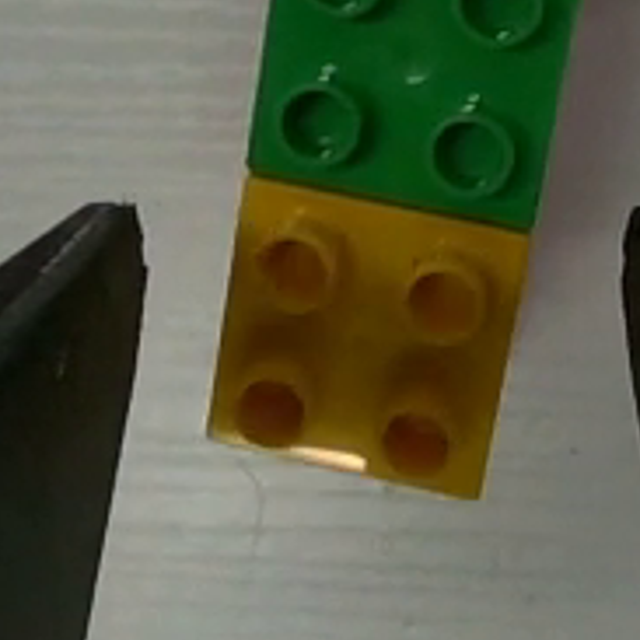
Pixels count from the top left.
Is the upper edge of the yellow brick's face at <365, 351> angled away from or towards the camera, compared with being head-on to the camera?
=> Towards the camera.
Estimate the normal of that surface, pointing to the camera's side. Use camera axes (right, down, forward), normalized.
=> (-0.17, 0.37, -0.91)
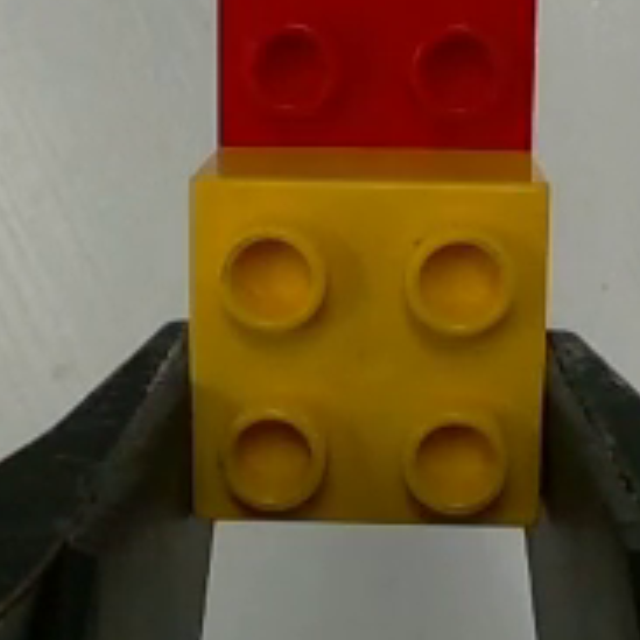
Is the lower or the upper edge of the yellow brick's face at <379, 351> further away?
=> The lower edge.
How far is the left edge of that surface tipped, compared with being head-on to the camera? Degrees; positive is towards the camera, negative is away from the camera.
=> 0
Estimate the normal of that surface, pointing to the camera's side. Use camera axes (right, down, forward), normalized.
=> (-0.05, 0.25, -0.97)
